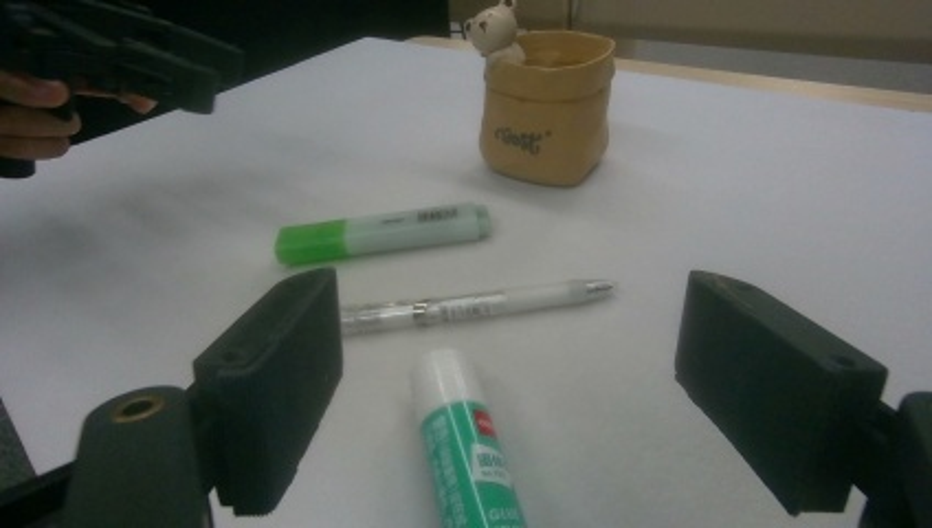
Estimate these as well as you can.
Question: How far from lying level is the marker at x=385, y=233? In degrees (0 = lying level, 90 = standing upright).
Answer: 1 degree

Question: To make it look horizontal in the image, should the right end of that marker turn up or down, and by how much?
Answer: turn it 8 degrees down

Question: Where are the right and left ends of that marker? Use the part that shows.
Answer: x=489, y=218 and x=275, y=249

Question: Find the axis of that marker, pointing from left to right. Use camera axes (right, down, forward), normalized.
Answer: (0.99, -0.15, 0.05)

